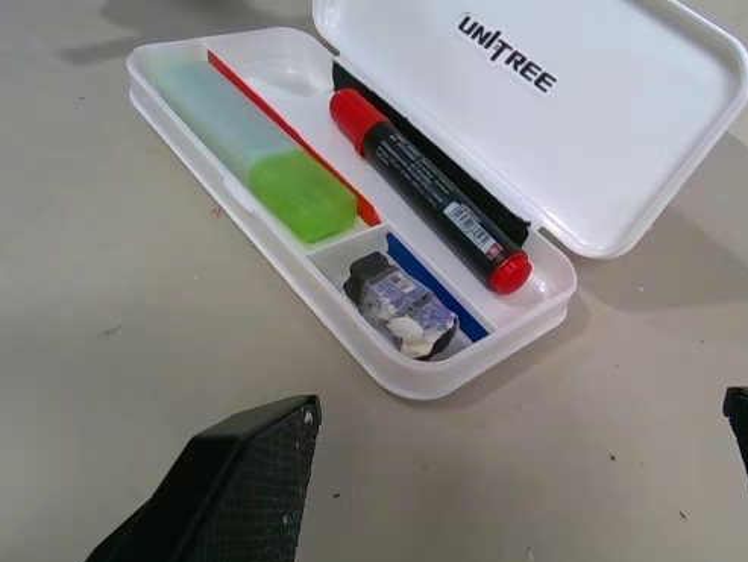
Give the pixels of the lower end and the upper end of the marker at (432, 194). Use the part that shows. (520, 287) and (336, 93)
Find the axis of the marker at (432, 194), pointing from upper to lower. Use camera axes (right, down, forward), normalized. [0.53, 0.65, -0.54]
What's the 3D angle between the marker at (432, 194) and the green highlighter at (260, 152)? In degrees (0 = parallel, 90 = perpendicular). 6°.
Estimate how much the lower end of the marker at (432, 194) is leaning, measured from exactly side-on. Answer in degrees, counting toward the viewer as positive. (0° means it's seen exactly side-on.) 37
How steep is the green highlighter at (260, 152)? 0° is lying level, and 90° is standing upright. 1°.
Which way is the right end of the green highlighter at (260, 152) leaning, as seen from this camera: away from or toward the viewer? Toward.
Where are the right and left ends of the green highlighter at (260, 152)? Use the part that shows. (344, 233) and (162, 57)
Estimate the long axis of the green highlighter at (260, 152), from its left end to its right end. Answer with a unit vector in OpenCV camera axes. [0.61, 0.60, -0.51]
